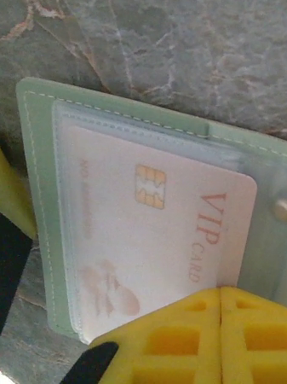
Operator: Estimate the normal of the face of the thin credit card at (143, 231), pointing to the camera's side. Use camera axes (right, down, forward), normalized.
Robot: [-0.55, 0.38, -0.74]
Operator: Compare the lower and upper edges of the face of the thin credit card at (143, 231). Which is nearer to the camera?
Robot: The upper edge.
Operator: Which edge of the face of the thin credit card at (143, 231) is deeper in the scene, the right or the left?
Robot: The left edge.
